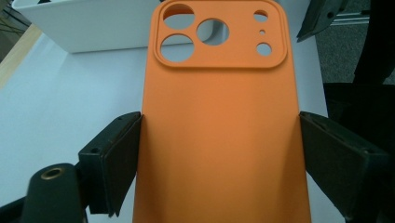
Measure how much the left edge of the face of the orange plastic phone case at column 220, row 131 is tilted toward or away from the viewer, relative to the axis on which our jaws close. 1 degree away.
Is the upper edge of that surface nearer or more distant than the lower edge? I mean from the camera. More distant.
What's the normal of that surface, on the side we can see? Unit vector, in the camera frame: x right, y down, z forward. (-0.01, -0.26, -0.97)
